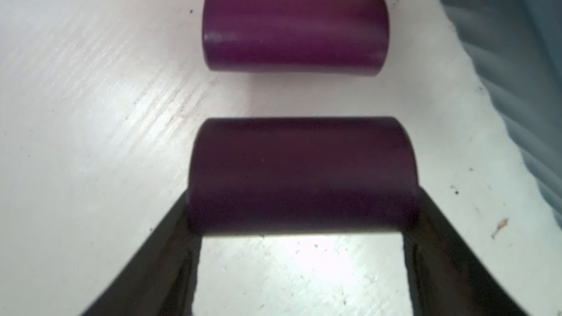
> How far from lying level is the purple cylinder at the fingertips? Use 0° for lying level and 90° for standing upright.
2 degrees
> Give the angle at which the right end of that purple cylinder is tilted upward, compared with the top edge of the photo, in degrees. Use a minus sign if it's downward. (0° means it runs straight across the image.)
1
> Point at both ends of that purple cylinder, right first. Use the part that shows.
(417, 175) and (188, 179)
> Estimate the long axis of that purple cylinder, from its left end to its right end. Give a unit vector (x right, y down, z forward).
(1.00, -0.01, 0.00)
